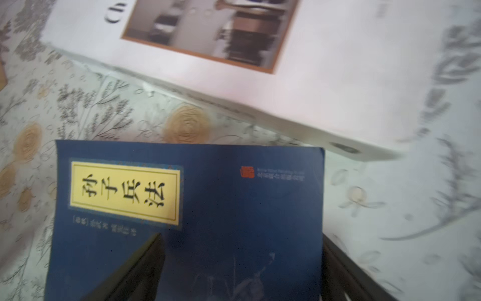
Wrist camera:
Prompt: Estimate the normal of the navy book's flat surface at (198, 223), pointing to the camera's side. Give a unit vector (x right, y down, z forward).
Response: x=-0.26, y=-0.04, z=-0.97

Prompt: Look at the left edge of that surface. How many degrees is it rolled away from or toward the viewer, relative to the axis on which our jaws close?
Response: 16 deg away

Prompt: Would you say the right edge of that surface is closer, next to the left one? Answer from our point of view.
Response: yes

